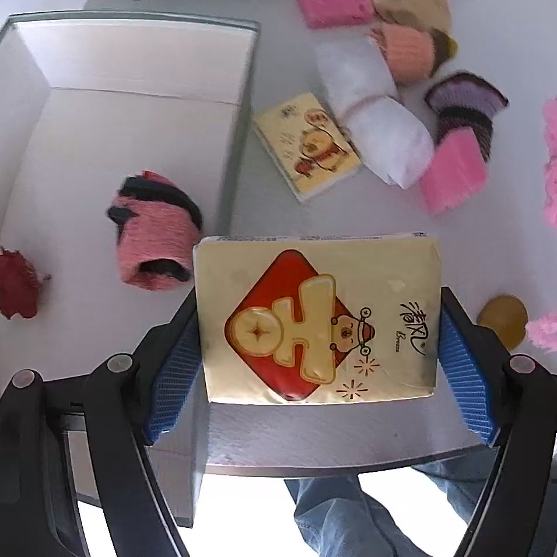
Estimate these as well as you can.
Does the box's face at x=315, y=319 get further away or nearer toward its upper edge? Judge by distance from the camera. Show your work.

Normal (right, down, forward): (-0.09, 0.09, -0.99)
Result: Nearer

